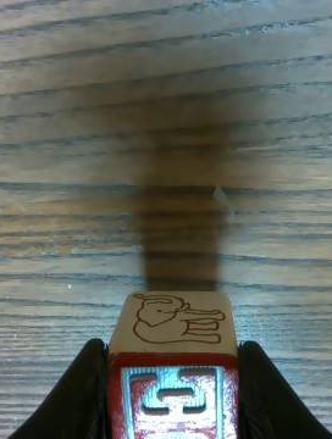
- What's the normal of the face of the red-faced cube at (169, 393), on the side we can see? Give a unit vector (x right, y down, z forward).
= [-0.02, 0.17, -0.99]
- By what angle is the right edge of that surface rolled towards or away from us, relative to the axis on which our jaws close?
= Away from us by 2°.
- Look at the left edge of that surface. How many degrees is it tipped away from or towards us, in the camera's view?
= Away from us by 1°.
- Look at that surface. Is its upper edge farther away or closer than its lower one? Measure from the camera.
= Closer.
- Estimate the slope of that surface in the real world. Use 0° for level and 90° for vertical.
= 9°.
